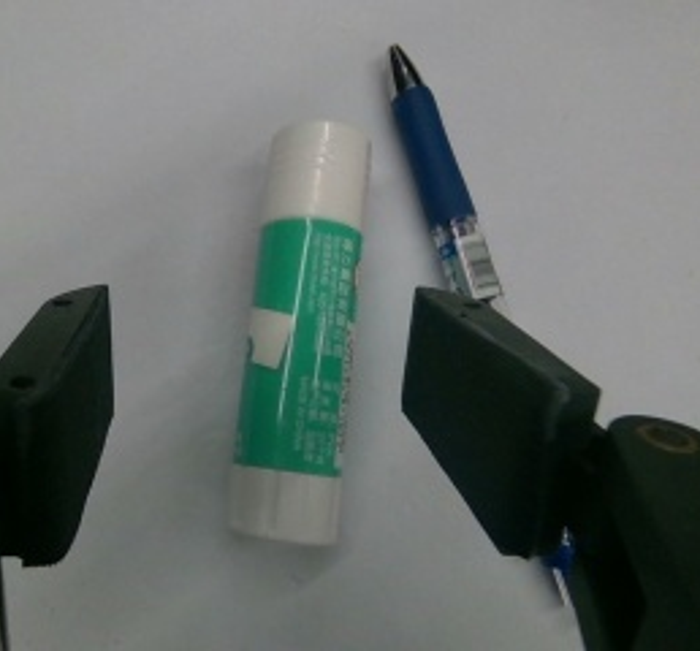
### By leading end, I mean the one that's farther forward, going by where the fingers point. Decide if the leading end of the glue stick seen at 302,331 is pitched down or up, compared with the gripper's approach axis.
up

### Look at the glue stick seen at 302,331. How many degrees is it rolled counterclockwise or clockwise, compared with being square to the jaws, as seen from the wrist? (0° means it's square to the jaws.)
clockwise by 10 deg

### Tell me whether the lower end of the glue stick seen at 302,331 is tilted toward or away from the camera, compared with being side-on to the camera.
toward

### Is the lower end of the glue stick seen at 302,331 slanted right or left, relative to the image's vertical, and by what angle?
left by 7 deg

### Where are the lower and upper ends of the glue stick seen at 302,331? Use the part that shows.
275,540 and 328,122

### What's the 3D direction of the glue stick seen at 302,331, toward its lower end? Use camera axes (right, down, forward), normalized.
[-0.10, 0.97, -0.23]

